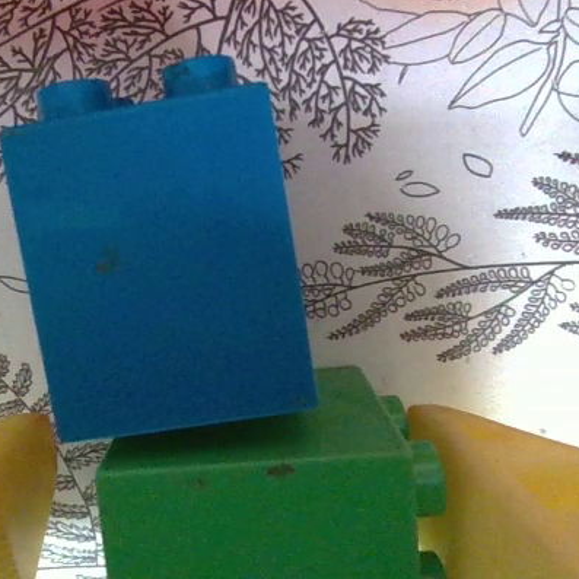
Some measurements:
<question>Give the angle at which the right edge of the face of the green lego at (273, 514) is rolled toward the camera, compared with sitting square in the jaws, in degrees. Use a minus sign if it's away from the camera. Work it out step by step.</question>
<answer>Normal (right, down, forward): x=0.08, y=0.14, z=-0.99
Line between the fingertips: x=0.99, y=-0.02, z=0.11
Result: 2</answer>
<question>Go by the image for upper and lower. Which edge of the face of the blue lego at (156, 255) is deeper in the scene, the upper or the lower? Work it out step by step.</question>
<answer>Normal (right, down, forward): x=0.08, y=0.20, z=-0.98
Result: lower</answer>
